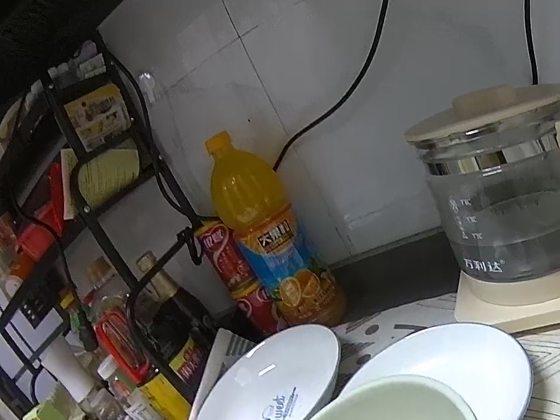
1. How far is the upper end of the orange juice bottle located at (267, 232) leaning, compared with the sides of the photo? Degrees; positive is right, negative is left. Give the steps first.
Ends: upper (215, 134); lower (326, 330)
Result: -29
